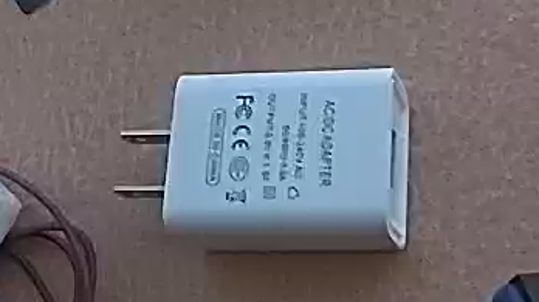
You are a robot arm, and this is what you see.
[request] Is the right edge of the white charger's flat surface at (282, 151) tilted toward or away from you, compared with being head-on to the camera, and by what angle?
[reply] Toward me by 17°.
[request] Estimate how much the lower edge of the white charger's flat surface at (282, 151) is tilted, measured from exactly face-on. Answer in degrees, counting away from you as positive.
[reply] -17
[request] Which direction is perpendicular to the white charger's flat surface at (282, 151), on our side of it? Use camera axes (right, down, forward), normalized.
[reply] (-0.28, -0.29, -0.91)
